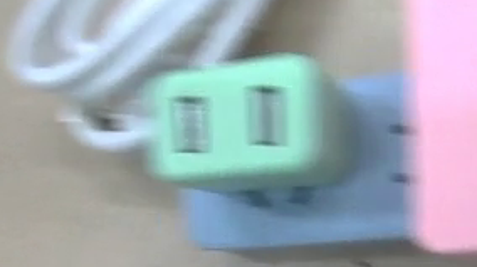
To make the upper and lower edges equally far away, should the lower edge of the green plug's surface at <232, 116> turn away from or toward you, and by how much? turn it 9 deg away from me
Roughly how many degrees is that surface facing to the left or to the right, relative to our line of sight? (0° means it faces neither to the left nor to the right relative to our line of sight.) 20 deg to the left
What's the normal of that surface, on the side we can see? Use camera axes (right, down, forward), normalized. (-0.33, -0.13, -0.94)
